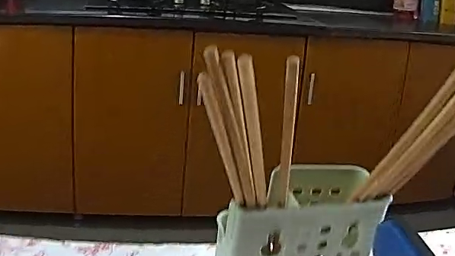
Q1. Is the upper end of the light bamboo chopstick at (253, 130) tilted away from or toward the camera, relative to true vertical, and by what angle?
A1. toward the camera by 26 degrees

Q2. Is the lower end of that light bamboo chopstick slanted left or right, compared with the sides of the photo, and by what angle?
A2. right by 6 degrees

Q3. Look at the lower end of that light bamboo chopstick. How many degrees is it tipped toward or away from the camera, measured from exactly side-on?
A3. away from the camera by 45 degrees

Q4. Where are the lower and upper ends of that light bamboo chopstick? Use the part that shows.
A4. (261, 206) and (244, 54)

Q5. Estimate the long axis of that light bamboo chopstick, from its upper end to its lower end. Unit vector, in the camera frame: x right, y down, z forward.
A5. [0.12, 0.72, 0.68]

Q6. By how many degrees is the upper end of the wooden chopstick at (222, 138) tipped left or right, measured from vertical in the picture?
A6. left by 16 degrees

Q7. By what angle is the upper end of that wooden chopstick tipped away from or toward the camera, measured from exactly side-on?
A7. toward the camera by 44 degrees

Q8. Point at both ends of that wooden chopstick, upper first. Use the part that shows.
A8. (202, 71) and (241, 205)

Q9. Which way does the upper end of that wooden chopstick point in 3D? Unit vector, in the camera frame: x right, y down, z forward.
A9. [-0.20, -0.72, -0.67]

